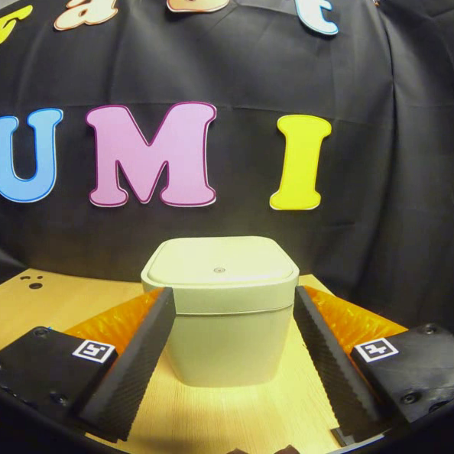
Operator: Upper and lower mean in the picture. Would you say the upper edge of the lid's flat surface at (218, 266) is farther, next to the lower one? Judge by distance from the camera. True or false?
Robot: True.
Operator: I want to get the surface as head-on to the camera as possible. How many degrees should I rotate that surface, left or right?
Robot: Turn it 4° right.
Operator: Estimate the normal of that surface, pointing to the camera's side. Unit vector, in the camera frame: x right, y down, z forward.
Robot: (-0.02, -0.97, -0.24)
